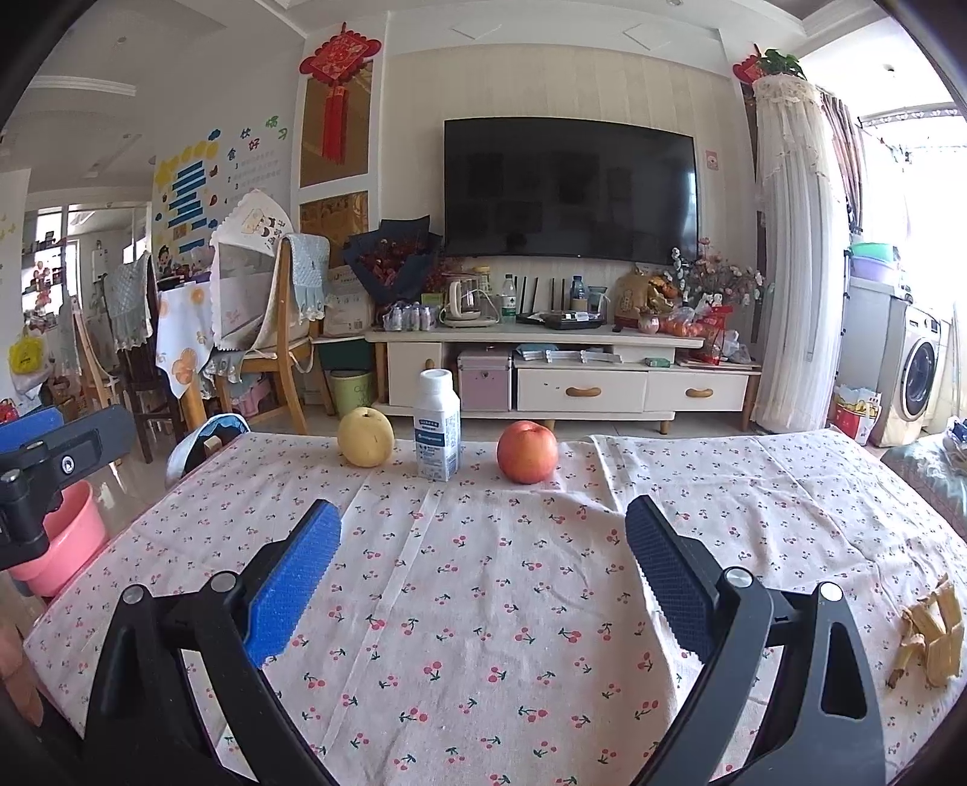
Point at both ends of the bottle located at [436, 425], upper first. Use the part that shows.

[432, 369] and [440, 481]

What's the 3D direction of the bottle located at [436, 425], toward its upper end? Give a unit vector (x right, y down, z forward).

x=-0.03, y=-0.97, z=-0.25

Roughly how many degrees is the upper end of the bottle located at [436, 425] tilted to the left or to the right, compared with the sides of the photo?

to the left by 4°

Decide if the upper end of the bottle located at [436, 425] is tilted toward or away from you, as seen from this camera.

toward me

